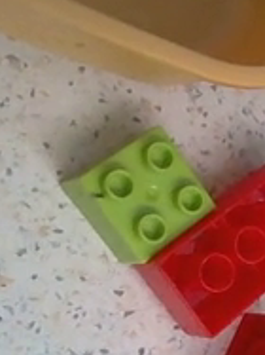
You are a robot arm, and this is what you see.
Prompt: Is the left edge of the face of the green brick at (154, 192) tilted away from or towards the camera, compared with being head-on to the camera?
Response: Towards the camera

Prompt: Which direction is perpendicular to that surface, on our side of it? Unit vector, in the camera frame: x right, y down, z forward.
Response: x=0.33, y=-0.12, z=-0.94

